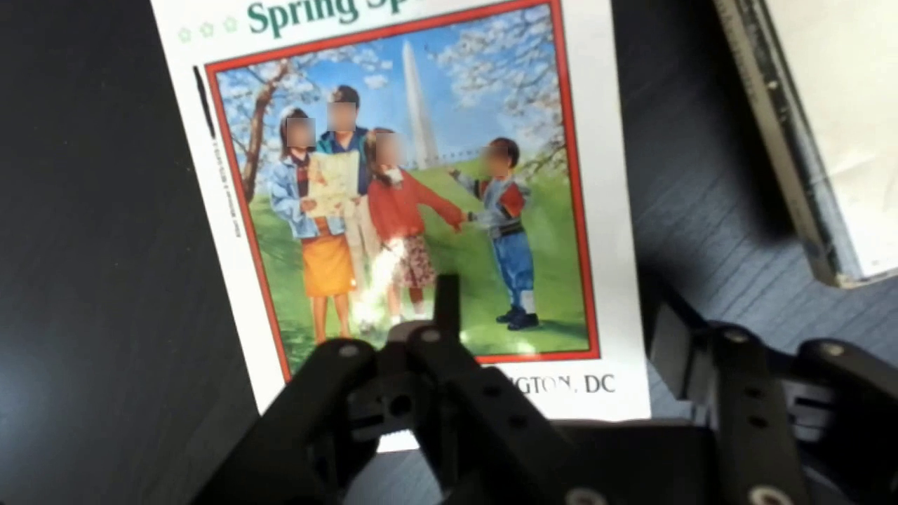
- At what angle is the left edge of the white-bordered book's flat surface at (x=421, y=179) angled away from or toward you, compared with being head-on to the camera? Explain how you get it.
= Normal (right, down, forward): x=-0.15, y=0.22, z=-0.96
Result: 12 deg away
